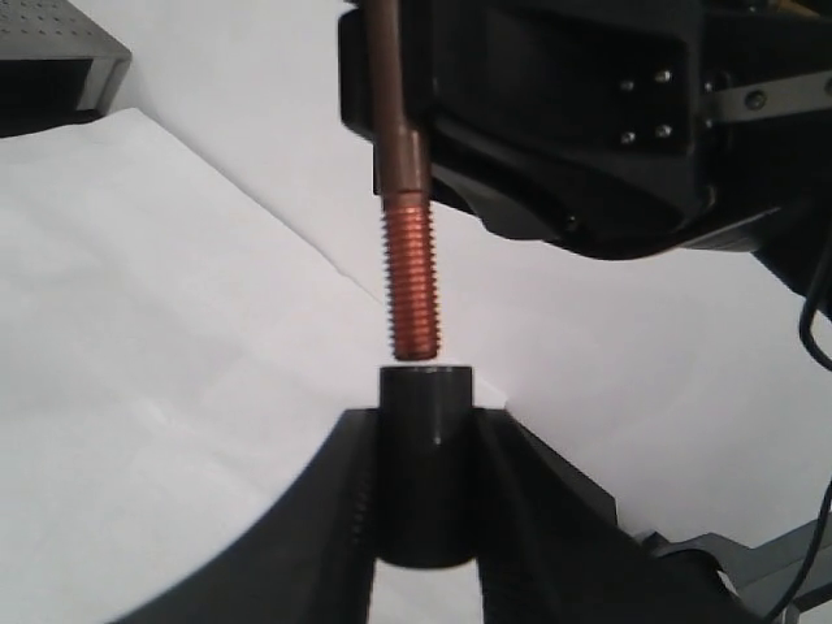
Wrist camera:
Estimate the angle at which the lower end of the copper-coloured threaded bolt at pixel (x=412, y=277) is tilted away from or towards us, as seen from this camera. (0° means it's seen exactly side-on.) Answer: 2° away
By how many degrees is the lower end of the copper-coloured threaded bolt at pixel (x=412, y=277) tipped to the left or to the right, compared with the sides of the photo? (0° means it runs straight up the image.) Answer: 4° right
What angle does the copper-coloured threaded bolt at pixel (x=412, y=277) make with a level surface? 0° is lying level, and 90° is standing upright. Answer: 42°
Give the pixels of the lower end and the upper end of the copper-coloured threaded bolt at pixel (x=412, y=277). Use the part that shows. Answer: (x=418, y=361) and (x=406, y=194)
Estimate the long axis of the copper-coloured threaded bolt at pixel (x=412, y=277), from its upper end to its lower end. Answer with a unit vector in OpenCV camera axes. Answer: [0.07, 0.99, 0.08]
